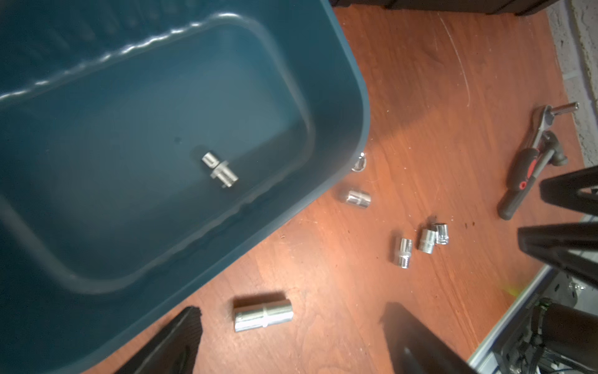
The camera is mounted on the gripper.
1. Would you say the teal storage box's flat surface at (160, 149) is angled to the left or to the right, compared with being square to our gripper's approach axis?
Right
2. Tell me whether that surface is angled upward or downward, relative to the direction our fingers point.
Up
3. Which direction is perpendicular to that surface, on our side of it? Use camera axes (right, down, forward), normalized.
[0.33, -0.04, -0.94]
